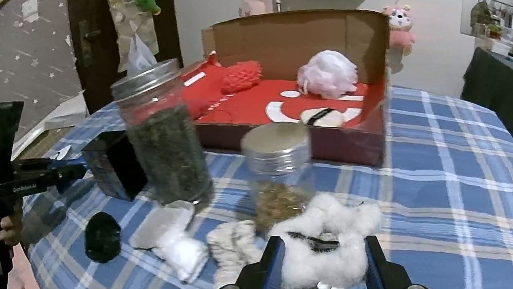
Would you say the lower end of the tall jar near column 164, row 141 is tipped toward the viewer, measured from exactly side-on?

no

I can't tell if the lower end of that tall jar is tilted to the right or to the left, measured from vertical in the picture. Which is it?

to the right

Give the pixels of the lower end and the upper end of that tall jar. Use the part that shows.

column 198, row 210 and column 139, row 70

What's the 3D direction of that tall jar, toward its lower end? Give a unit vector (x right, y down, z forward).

[0.22, 0.84, 0.50]

